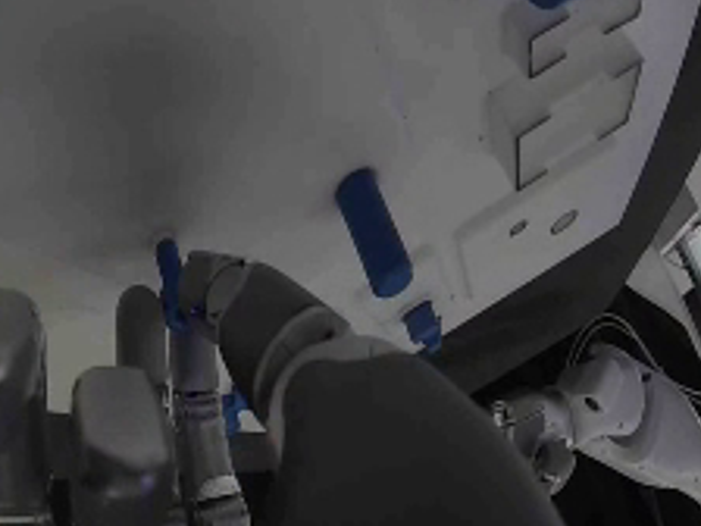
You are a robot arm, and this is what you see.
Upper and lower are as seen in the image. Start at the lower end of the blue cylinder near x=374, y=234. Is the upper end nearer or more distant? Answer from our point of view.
more distant

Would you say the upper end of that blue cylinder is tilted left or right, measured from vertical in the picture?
left

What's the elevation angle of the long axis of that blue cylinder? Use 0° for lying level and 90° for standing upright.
87°

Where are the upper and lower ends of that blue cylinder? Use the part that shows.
x=349, y=176 and x=398, y=292

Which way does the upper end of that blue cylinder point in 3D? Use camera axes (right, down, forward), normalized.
x=-0.40, y=-0.83, z=0.40

